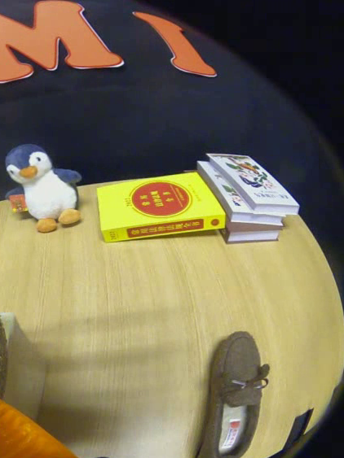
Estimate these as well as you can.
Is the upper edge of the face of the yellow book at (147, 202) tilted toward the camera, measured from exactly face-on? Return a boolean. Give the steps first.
Normal (right, down, forward): (-0.04, -0.73, -0.68)
Result: False
